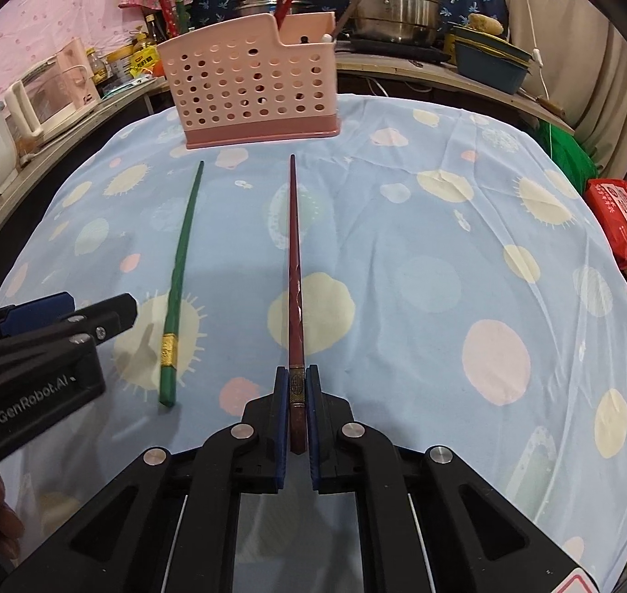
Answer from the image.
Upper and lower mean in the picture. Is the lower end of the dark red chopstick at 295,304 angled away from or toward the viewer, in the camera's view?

Toward the viewer.

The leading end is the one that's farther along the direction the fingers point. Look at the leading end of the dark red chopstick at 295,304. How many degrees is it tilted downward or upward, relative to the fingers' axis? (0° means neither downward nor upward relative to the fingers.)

41 degrees upward.

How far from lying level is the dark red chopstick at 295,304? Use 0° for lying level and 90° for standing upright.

3 degrees.

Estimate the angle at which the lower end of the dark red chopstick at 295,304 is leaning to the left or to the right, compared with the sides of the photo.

1 degree to the right.

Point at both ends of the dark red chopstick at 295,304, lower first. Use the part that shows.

299,454 and 292,154

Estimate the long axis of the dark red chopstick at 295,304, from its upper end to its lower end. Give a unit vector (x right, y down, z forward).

[0.05, 0.80, -0.59]

